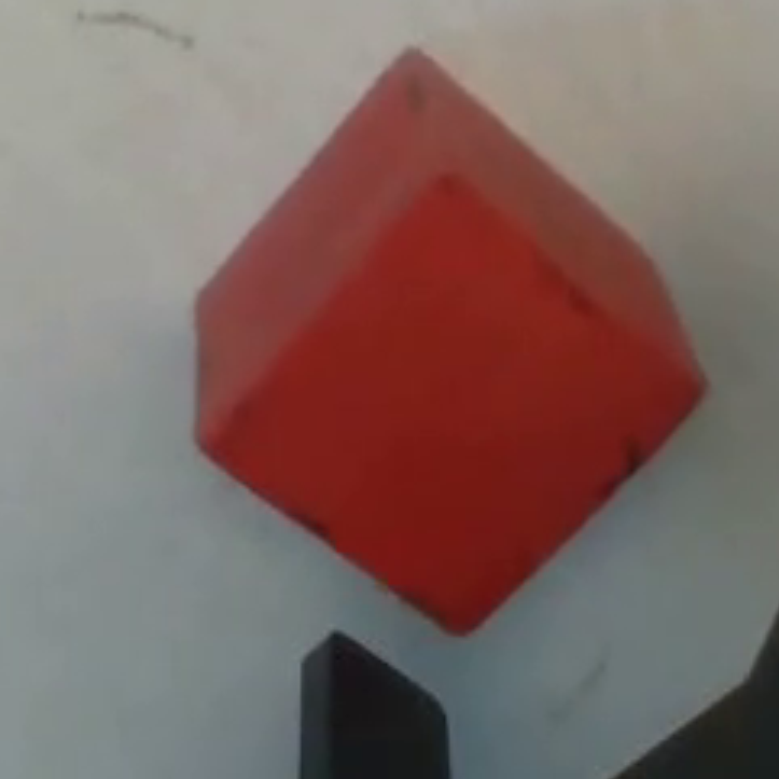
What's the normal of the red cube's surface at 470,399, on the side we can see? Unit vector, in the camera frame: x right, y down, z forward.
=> [0.10, 0.45, -0.89]
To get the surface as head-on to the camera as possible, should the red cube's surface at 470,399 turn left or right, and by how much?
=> Turn it left by 9°
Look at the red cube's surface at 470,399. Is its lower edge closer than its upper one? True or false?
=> False
